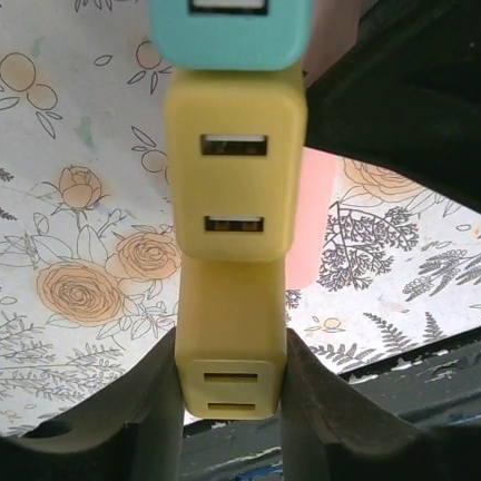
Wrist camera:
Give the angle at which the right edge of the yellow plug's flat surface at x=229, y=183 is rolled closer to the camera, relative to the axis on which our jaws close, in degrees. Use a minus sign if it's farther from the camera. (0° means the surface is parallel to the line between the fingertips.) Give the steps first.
Normal (right, down, forward): x=-0.01, y=0.63, z=-0.77
Line between the fingertips: x=1.00, y=0.00, z=0.00
Result: 0

